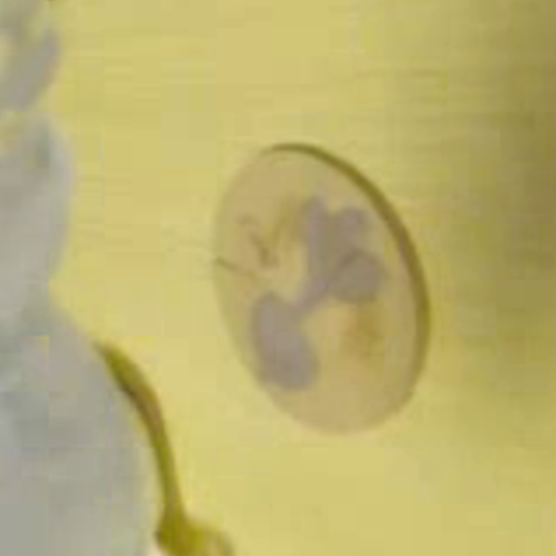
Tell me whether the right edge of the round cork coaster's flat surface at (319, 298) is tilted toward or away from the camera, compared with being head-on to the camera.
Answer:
Toward
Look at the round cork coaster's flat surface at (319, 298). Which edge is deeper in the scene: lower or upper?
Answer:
Lower
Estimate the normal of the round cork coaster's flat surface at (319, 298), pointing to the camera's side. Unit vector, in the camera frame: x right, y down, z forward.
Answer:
(-0.76, 0.26, -0.59)
